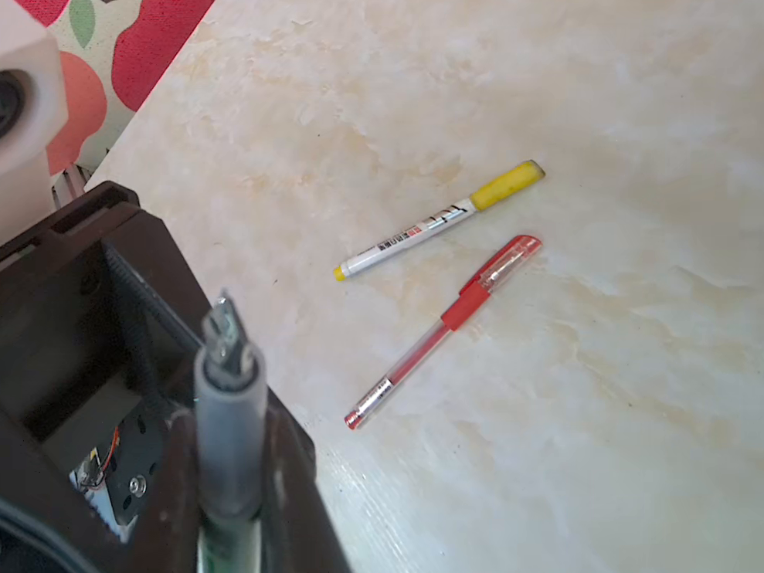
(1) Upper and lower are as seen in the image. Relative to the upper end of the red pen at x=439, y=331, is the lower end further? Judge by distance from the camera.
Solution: yep
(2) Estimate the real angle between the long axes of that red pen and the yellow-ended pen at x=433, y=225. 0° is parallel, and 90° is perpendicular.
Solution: 21 degrees
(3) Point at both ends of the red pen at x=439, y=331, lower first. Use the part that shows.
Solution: x=348, y=425 and x=532, y=234
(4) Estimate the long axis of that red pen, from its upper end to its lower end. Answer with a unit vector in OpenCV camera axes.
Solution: x=-0.68, y=0.71, z=0.18
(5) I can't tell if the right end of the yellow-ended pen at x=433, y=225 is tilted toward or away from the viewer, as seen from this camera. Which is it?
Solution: toward
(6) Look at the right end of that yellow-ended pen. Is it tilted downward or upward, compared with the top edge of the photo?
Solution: up
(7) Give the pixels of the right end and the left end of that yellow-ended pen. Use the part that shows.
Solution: x=542, y=168 and x=335, y=275
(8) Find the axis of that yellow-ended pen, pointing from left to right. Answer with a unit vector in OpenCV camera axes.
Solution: x=0.85, y=-0.42, z=-0.31
